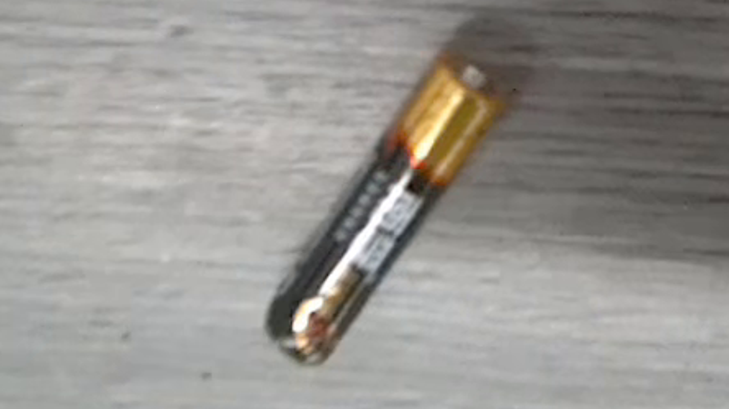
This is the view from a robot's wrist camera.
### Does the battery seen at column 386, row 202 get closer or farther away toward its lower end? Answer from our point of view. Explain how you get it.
Ends: lower column 283, row 350; upper column 482, row 66
Axis, upper to lower (right, down, forward): [-0.53, 0.72, 0.45]
Result: Farther away.

